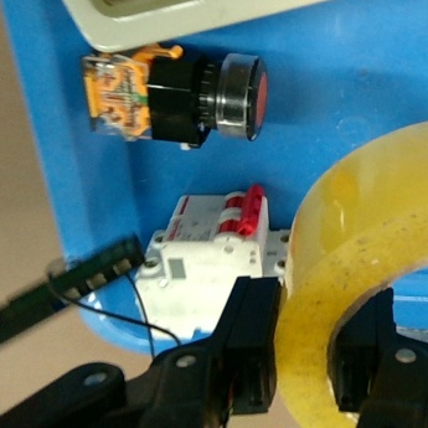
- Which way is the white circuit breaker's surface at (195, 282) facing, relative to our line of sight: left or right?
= Left
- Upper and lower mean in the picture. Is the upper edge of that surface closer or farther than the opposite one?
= Closer
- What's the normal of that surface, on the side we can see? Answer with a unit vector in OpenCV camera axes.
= [-0.22, 0.60, -0.77]
